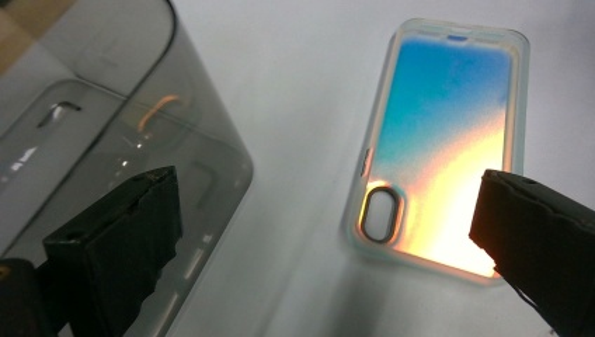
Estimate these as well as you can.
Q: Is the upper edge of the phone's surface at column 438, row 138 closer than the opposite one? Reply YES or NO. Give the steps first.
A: Normal (right, down, forward): [-0.10, -0.38, -0.92]
Result: NO
